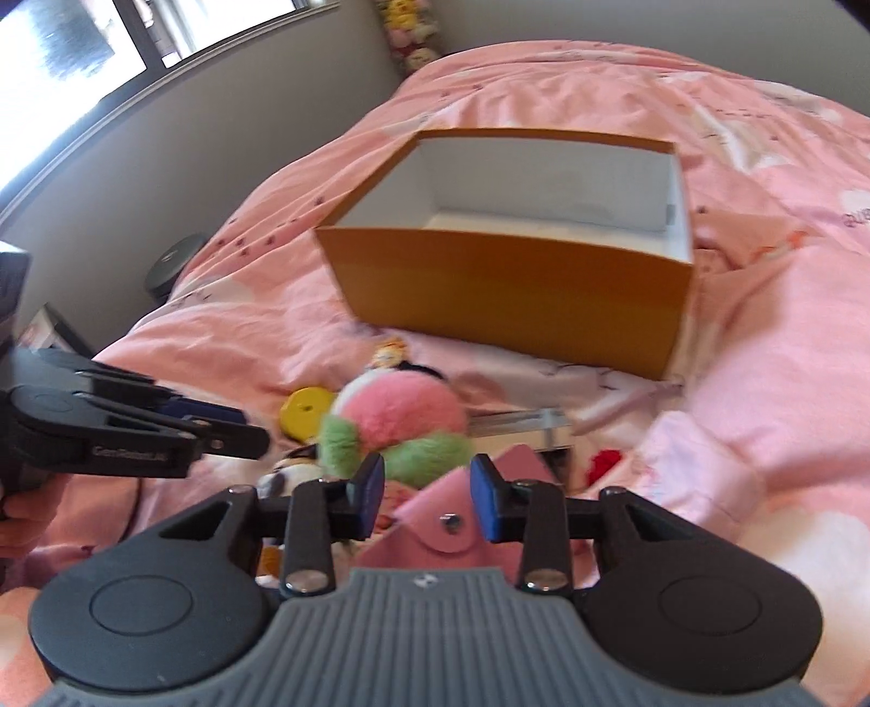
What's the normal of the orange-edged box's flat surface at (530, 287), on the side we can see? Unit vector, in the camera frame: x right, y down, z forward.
(-0.41, 0.71, -0.58)
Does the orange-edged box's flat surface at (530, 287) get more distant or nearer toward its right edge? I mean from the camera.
nearer
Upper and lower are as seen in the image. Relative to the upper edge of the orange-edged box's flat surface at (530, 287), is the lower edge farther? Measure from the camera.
yes
